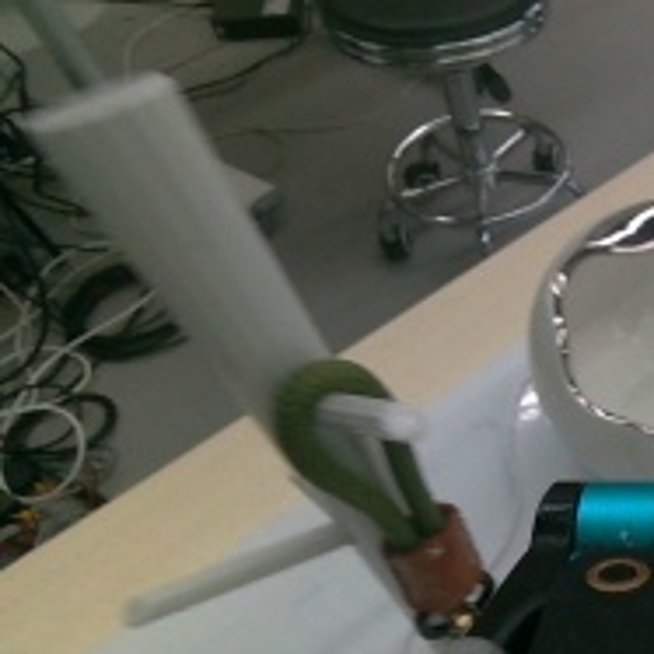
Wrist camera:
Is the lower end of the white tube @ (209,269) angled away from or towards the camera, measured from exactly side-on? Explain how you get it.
Ends: lower (307,416); upper (87,90)
Axis, upper to lower (right, down, forward): [0.31, 0.67, 0.67]
Result: away
